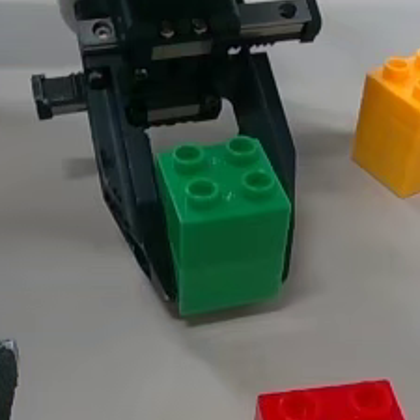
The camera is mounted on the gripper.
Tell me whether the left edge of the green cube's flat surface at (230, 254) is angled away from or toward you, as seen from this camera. Toward me.
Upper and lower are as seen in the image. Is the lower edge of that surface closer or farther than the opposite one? Farther.
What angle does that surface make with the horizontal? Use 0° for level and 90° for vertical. 90 deg.
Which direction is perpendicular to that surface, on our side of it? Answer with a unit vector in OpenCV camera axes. x=0.24, y=0.63, z=-0.74
